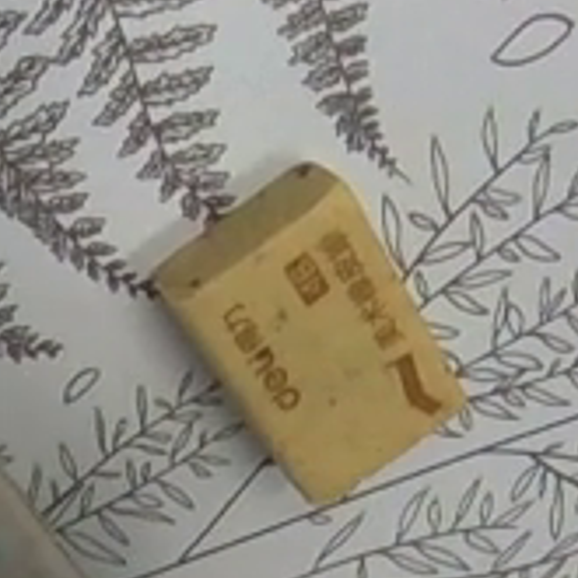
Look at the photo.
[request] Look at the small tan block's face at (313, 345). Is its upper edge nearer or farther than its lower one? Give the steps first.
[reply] Normal (right, down, forward): x=0.36, y=0.30, z=-0.88
Result: nearer
